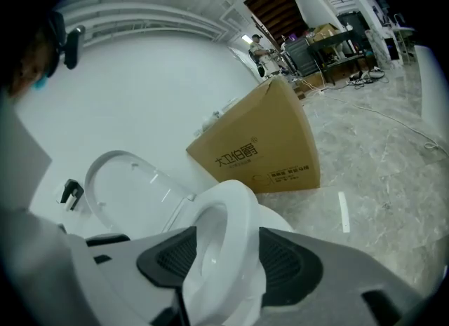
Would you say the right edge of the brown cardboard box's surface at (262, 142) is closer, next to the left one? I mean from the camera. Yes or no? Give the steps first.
Normal (right, down, forward): [-0.41, 0.68, -0.61]
Result: Yes.
